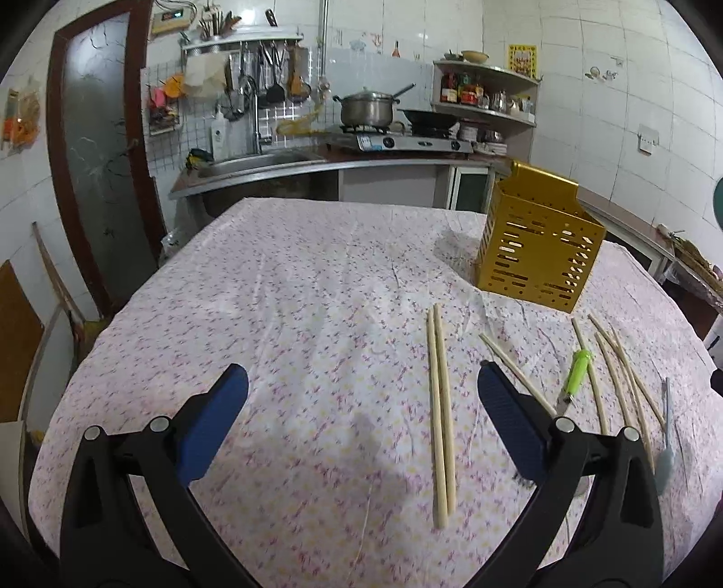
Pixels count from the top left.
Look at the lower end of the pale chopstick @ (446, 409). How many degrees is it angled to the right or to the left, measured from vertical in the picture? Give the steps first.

Ends: lower (450, 514); upper (435, 303)
Result: Right by 4°

